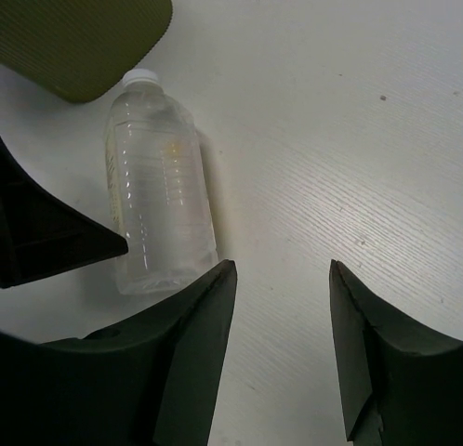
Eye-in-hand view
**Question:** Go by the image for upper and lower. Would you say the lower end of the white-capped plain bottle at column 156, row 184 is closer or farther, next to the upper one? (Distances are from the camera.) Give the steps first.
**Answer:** Ends: lower column 172, row 290; upper column 140, row 69
Axis, upper to lower (right, down, forward): x=0.19, y=0.92, z=-0.34
Result: Closer.

